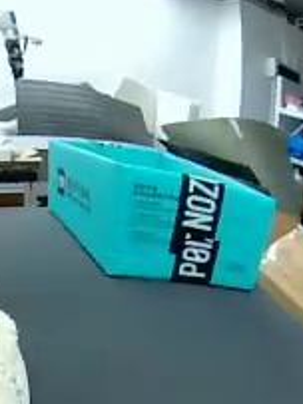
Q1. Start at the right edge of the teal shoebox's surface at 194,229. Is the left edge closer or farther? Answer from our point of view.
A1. Closer.

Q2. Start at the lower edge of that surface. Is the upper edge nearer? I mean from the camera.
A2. Yep.

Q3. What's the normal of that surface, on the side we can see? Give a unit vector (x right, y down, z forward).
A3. x=0.39, y=0.25, z=-0.89

